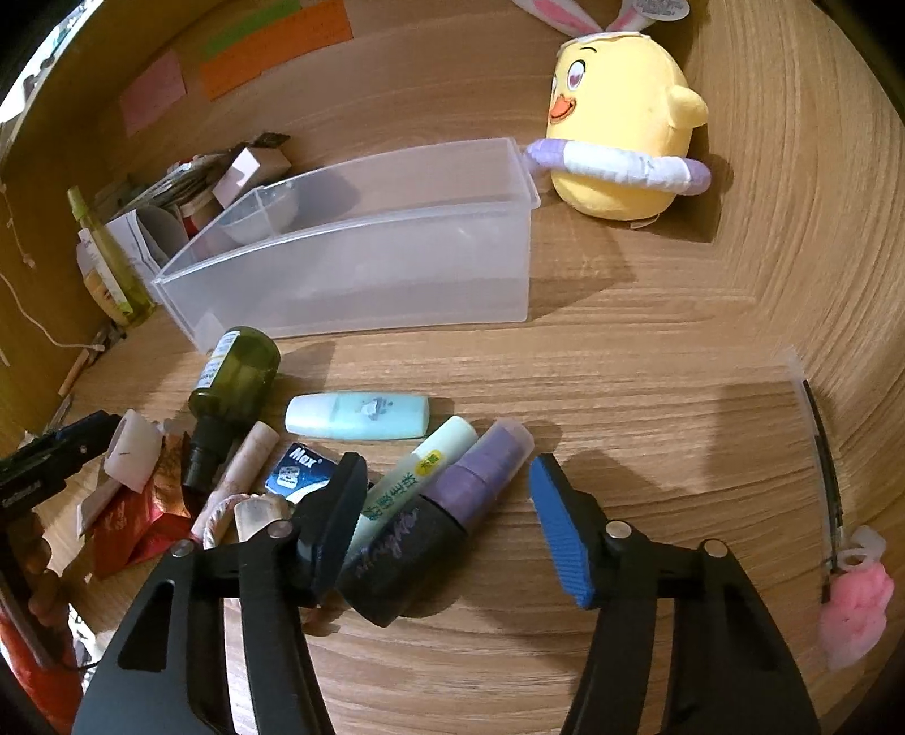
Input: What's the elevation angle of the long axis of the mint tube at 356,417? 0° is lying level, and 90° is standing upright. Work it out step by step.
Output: Ends: left 284,417; right 429,415
Axis, right to left (right, down, forward): [-0.99, 0.06, 0.14]
Up: [-0.15, -0.67, -0.73]
Result: 0 degrees.
